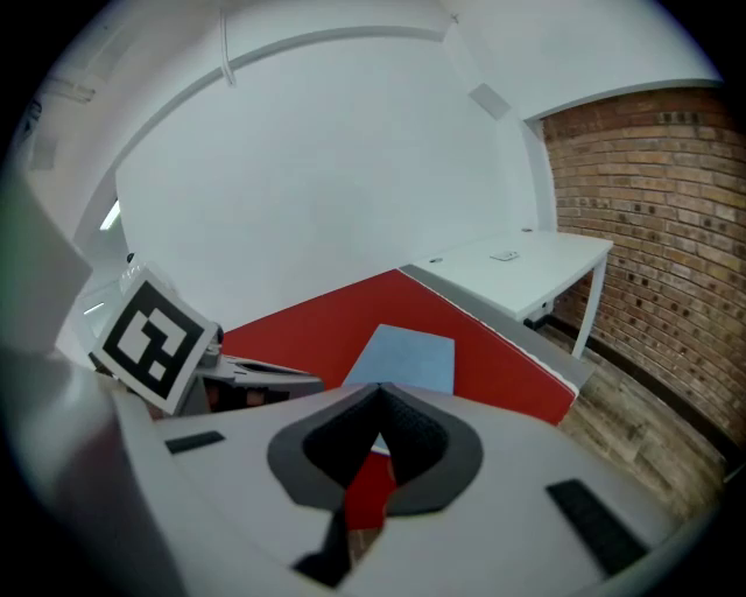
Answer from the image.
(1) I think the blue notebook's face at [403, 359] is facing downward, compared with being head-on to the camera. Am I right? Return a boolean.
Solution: false
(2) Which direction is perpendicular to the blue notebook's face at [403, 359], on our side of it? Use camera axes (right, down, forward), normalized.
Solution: [0.05, -0.83, -0.56]
